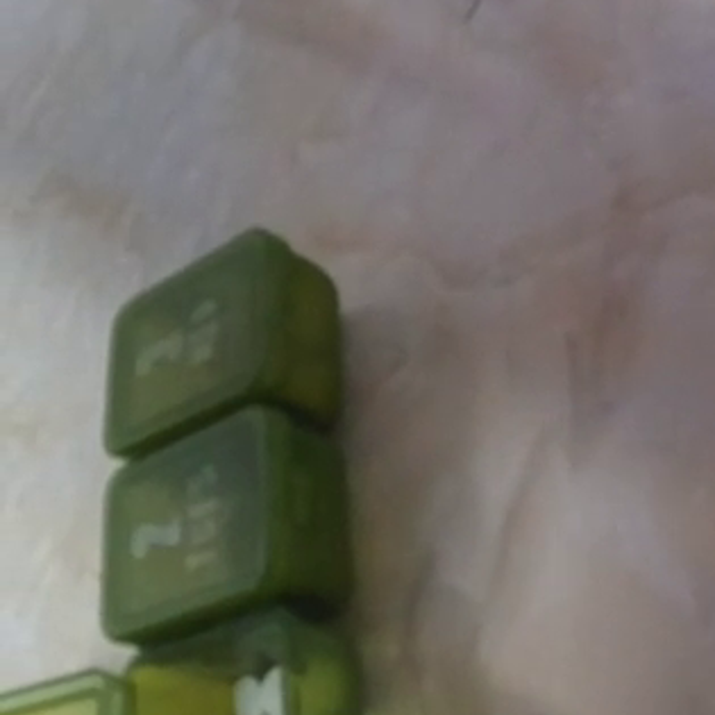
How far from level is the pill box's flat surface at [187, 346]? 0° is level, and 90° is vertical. 1 degree.
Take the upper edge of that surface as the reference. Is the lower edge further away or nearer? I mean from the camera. Nearer.
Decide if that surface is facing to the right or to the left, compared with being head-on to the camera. Left.
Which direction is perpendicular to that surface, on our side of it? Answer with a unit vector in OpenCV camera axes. x=-0.69, y=-0.30, z=-0.66
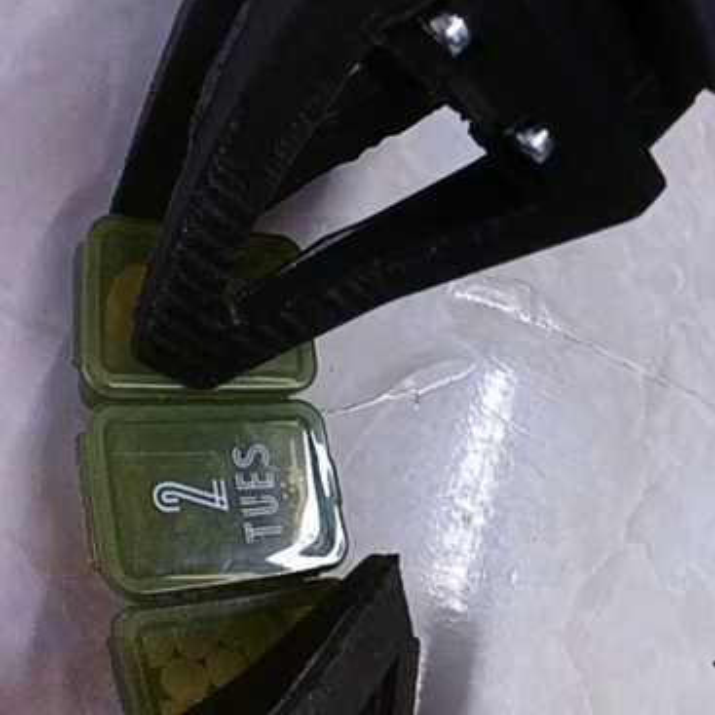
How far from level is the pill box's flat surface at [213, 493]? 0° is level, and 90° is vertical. 1 degree.
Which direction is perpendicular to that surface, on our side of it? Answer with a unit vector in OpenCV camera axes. x=0.32, y=-0.29, z=-0.90
